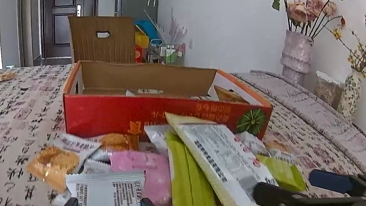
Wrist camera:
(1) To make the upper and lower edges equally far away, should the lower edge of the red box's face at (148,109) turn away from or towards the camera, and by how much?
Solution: Turn it towards the camera by 26°
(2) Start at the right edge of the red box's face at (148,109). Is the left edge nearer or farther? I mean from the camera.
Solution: Nearer
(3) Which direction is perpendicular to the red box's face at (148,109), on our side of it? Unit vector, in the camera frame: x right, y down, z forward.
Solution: (0.29, 0.40, -0.87)
